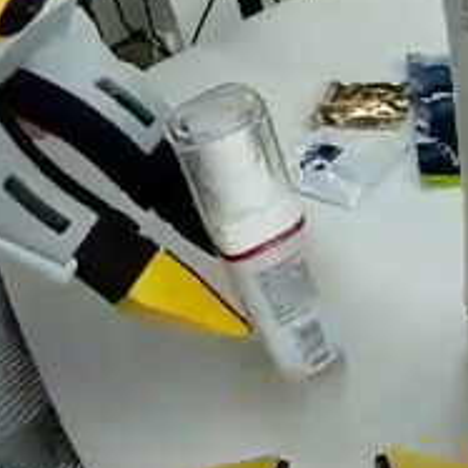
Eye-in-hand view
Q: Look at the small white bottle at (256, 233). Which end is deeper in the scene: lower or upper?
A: lower
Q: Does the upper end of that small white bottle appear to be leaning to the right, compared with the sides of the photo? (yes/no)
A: no
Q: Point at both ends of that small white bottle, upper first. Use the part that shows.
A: (207, 90) and (309, 374)
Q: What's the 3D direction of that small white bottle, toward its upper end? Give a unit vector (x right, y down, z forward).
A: x=-0.30, y=-0.78, z=-0.54
